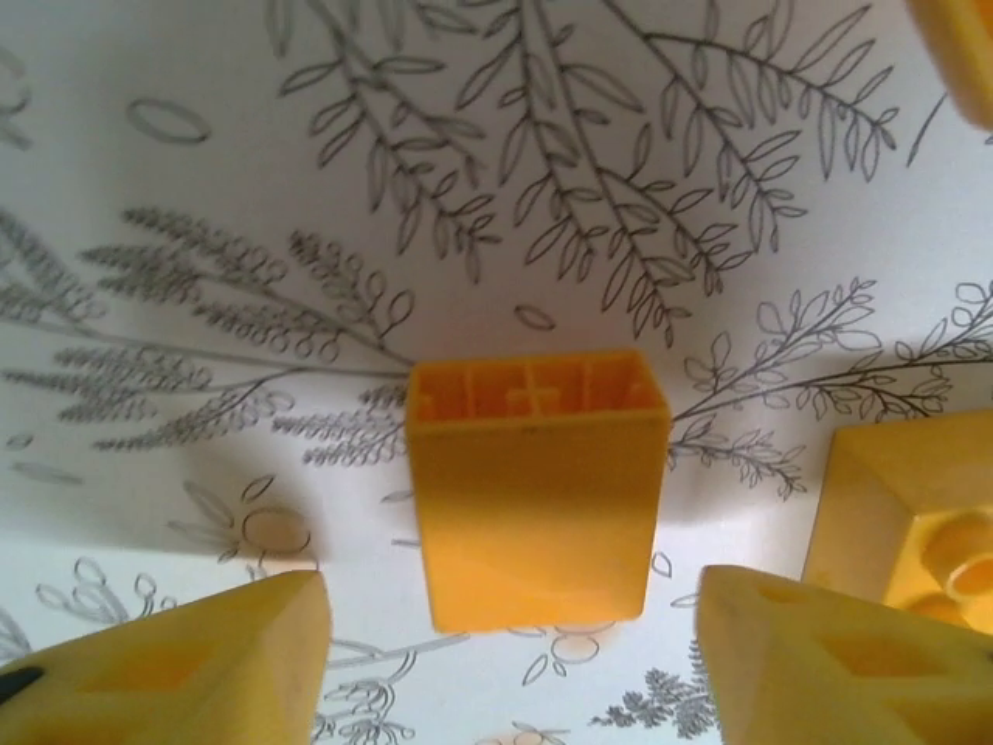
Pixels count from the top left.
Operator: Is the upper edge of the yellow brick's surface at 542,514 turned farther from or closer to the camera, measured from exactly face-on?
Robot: closer to the camera
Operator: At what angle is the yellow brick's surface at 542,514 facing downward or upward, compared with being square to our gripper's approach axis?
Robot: 6° downward
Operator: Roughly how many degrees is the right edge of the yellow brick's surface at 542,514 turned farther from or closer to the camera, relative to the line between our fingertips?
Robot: 4° farther from the camera
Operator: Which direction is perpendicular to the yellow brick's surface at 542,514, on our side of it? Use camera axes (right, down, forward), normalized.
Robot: (0.06, 0.52, -0.85)
